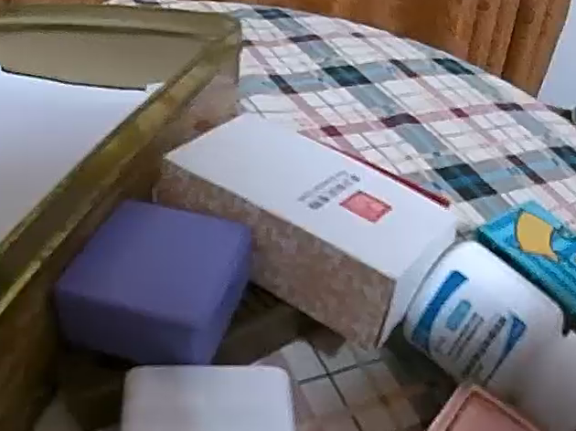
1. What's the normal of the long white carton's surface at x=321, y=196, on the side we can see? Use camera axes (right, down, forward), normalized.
(0.12, -0.79, -0.60)
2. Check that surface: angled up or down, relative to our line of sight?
up
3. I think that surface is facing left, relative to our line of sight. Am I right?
no
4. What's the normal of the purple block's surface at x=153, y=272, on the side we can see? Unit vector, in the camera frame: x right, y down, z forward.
(0.13, -0.78, -0.61)
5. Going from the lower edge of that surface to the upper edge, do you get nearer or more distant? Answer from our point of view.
more distant
